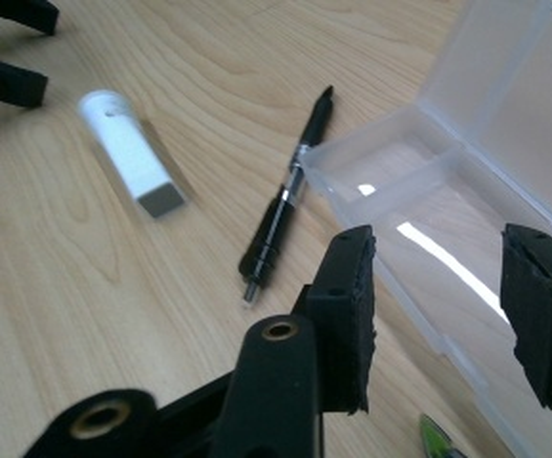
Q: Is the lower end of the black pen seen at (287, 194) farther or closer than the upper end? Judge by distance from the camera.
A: Closer.
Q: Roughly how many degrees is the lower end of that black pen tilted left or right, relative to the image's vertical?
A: 23 deg left.
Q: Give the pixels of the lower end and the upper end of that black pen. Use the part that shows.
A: (241, 303) and (332, 87)
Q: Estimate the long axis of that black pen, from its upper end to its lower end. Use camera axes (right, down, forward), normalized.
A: [-0.33, 0.82, -0.48]
